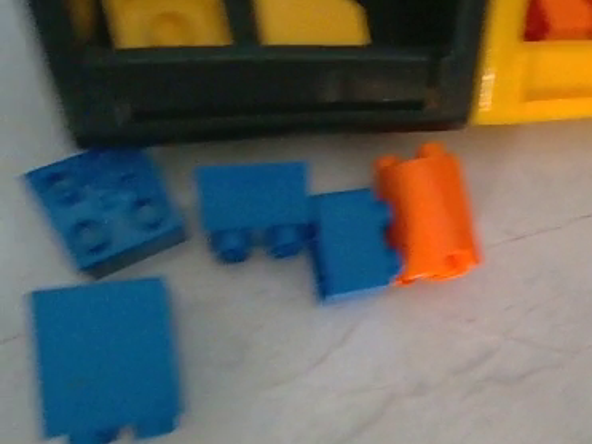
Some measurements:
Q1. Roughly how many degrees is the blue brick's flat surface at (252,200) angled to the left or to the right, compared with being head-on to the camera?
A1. To the right by 1°.

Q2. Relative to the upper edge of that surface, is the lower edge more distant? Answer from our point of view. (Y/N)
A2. N

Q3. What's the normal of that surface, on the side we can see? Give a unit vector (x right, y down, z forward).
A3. x=0.07, y=-0.20, z=-0.98

